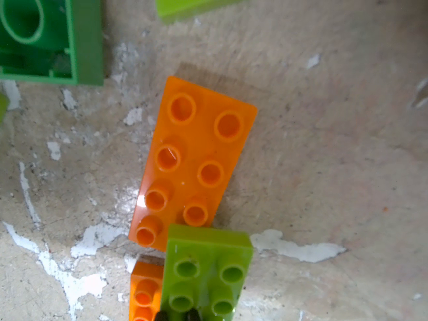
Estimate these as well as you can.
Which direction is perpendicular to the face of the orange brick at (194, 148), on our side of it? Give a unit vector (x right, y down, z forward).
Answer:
[0.06, 0.24, -0.97]
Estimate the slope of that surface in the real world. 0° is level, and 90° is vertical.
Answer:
1 degree
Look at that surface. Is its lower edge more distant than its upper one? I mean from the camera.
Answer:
yes
